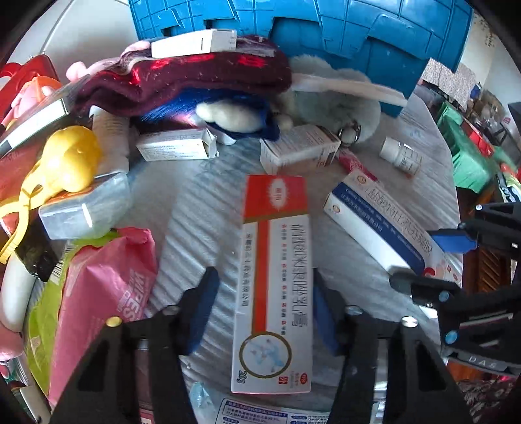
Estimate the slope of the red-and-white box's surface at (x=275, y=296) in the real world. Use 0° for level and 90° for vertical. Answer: 2°.
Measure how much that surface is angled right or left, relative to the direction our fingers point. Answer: 5° left.
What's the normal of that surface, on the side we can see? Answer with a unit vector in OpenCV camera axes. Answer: (-0.04, -0.52, -0.85)
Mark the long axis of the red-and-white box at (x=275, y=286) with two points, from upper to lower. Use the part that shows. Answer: (x=274, y=174) and (x=273, y=396)
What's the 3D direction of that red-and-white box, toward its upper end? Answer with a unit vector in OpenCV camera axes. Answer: (0.02, -0.86, 0.52)
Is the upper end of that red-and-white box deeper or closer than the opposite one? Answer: Deeper.
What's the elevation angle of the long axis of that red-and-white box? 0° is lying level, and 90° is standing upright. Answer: 0°.
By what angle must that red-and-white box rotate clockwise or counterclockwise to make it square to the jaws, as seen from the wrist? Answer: Turn it 2° counterclockwise.
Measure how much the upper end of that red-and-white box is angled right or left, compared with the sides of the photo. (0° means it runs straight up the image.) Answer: 0°.
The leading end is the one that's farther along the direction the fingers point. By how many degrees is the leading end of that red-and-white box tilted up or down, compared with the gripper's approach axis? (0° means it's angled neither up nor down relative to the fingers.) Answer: 46° up.
